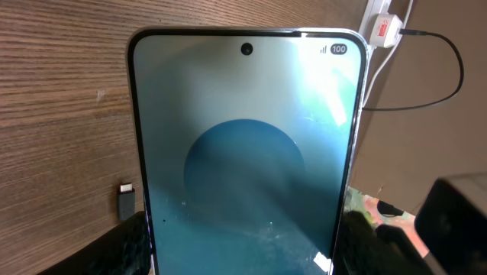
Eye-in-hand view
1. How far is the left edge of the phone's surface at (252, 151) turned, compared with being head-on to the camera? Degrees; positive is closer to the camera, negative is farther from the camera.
3
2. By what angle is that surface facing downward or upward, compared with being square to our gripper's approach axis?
10 degrees up
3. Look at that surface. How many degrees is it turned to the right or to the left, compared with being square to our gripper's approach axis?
1 degree right
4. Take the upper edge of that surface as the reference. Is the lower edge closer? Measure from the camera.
no
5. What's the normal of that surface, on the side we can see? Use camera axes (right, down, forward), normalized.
x=0.02, y=0.27, z=-0.96
